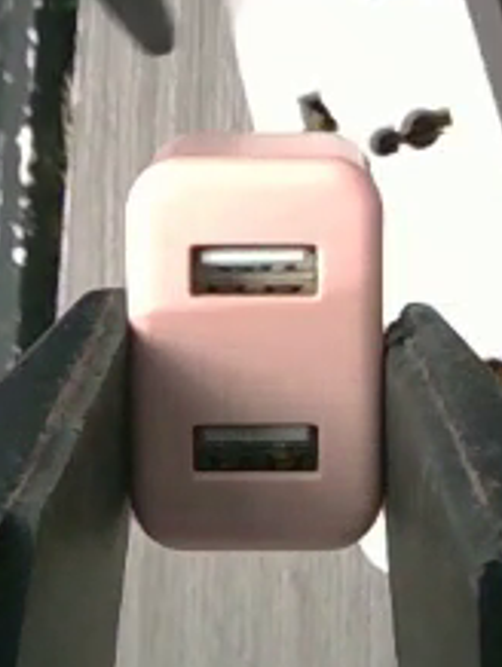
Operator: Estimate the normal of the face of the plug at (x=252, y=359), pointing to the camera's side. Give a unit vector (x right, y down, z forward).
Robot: x=-0.05, y=0.21, z=-0.98
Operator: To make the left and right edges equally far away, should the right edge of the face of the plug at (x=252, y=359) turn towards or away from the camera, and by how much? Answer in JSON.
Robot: {"turn": "away", "degrees": 3}
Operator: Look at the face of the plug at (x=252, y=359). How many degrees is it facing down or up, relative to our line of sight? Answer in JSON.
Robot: {"direction": "down", "degrees": 13}
